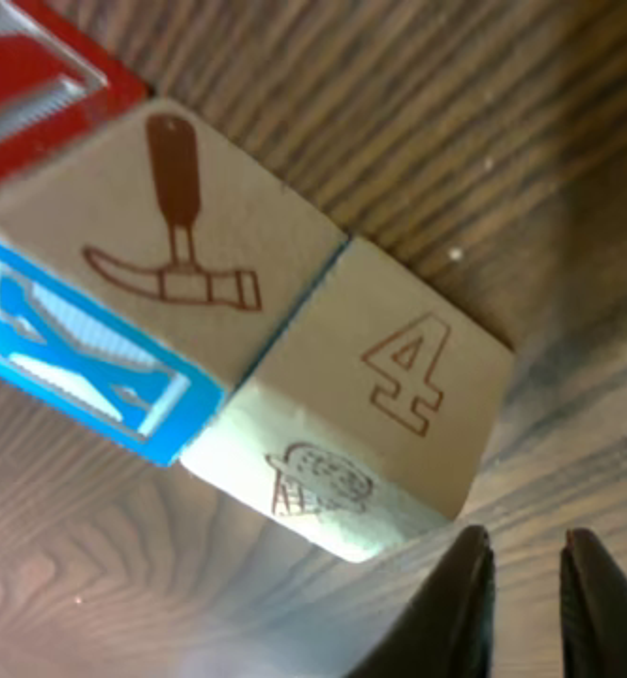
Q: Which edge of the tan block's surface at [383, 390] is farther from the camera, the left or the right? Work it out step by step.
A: Normal (right, down, forward): [0.36, -0.40, -0.84]
Result: right
